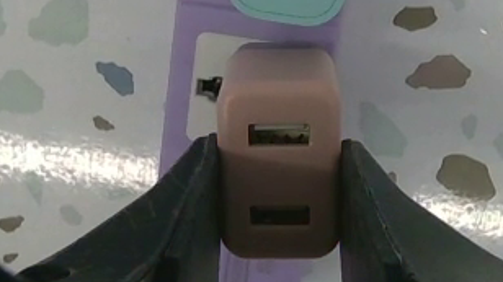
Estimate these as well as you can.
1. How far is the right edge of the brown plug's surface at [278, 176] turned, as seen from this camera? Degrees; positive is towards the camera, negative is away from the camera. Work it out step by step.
Normal (right, down, forward): (-0.09, 0.33, -0.94)
Result: 3
